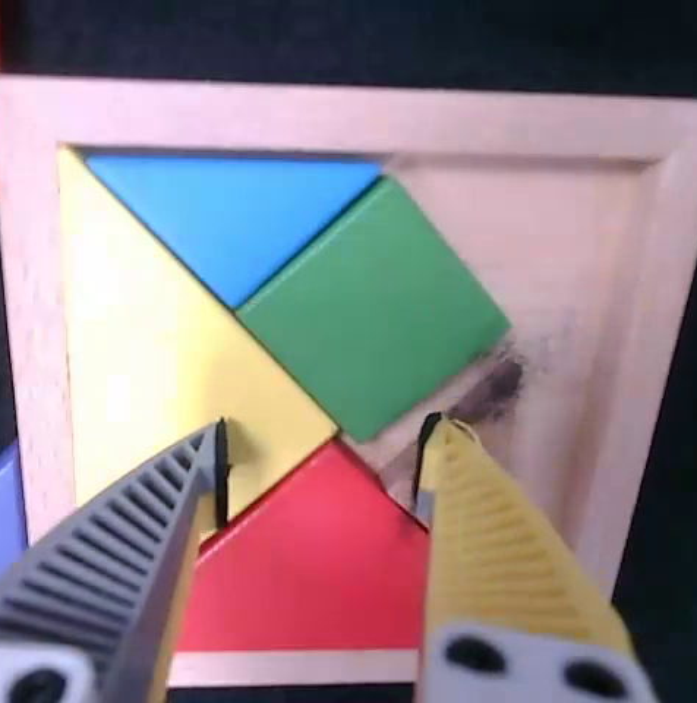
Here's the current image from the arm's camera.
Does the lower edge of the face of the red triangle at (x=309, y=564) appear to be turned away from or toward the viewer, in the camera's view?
away
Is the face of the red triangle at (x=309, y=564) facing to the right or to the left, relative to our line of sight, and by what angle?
9 deg right
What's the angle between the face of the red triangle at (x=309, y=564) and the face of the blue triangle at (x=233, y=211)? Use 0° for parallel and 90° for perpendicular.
4 deg
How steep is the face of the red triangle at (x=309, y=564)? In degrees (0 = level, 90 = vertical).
2 deg
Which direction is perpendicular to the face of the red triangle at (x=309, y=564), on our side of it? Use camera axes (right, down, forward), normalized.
[0.19, 0.36, -0.91]
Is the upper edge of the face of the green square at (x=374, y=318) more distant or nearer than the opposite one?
nearer
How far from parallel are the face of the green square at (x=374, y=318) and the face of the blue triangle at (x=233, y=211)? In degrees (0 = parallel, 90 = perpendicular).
4 deg
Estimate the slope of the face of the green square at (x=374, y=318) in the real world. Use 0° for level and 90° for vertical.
3 deg
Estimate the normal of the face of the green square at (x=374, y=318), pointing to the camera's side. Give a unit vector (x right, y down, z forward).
[0.19, 0.37, -0.91]
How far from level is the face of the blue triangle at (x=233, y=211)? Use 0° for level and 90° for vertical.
2 deg
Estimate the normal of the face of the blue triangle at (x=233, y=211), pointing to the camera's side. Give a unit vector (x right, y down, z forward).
[0.14, 0.32, -0.94]
